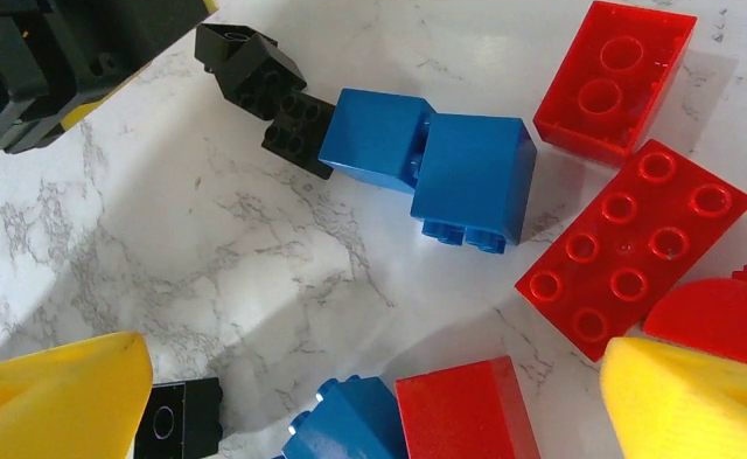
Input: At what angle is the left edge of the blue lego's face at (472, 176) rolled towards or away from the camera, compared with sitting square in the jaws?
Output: away from the camera by 26 degrees
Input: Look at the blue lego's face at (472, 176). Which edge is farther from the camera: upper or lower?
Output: the upper edge
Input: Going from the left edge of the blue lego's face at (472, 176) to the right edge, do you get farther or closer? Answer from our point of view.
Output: closer
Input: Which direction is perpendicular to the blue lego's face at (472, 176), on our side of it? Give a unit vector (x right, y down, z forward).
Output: x=-0.45, y=-0.18, z=-0.87
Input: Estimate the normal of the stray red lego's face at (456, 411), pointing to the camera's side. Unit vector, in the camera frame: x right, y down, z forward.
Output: x=-0.45, y=-0.19, z=-0.87
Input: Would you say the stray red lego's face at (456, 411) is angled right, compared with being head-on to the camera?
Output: no
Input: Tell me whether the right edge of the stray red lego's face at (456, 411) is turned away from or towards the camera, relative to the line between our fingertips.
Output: towards the camera
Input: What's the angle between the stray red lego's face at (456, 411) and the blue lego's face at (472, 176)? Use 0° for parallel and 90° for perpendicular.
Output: 1 degree
